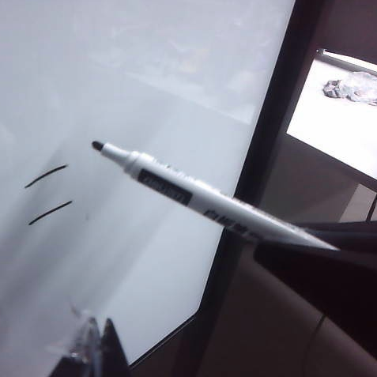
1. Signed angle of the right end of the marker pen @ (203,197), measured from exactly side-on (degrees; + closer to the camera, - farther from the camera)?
-8
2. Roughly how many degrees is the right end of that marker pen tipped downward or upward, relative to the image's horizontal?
Downward by 26 degrees.
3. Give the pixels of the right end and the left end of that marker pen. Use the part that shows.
(332,259) and (92,143)
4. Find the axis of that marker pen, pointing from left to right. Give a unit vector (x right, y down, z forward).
(0.90, 0.44, 0.08)
